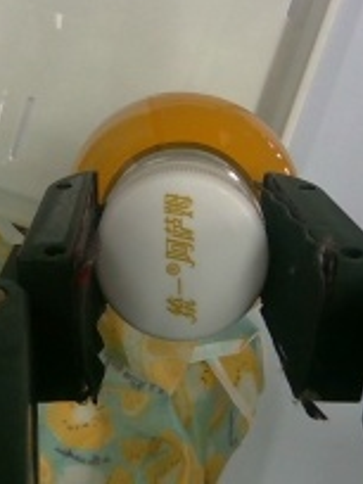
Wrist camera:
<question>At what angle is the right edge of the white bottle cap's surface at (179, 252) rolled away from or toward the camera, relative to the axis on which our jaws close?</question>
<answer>4° toward</answer>
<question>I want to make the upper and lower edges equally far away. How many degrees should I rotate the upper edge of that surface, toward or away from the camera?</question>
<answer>Turn it 18° away from the camera</answer>
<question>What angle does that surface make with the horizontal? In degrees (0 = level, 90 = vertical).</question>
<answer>5°</answer>
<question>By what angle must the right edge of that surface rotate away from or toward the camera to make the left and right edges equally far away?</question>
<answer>Turn it 1° toward the camera</answer>
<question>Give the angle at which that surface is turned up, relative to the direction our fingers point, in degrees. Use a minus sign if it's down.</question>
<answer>6</answer>
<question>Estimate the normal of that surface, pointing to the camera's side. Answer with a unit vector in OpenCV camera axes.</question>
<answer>[0.02, 0.29, -0.96]</answer>
